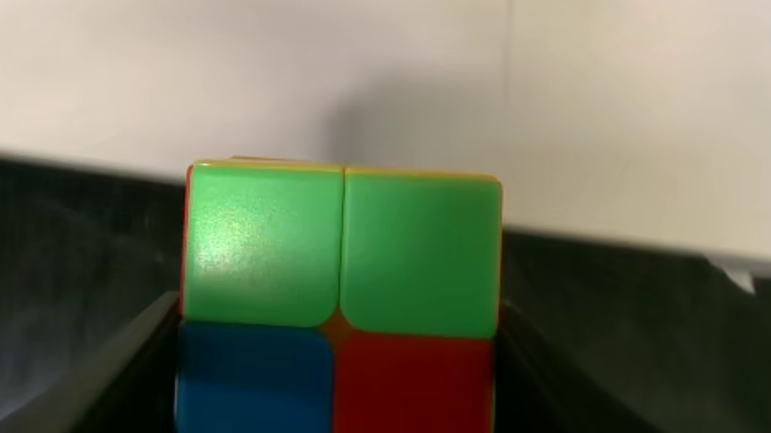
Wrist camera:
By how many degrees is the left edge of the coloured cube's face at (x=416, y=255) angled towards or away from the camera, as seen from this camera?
towards by 8 deg
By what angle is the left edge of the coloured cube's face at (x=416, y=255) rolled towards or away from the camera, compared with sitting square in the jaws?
0 deg
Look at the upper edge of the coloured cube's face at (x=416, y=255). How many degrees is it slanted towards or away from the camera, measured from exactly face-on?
towards by 7 deg
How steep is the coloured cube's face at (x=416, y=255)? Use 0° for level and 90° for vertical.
14 deg
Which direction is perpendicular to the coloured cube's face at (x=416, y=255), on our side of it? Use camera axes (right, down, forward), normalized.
(0.08, 0.06, -0.99)
